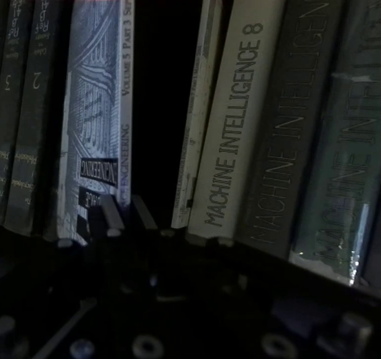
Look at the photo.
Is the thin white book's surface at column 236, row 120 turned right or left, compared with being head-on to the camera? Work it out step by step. Normal (right, down, forward): x=-0.35, y=-0.05, z=-0.93
Result: left
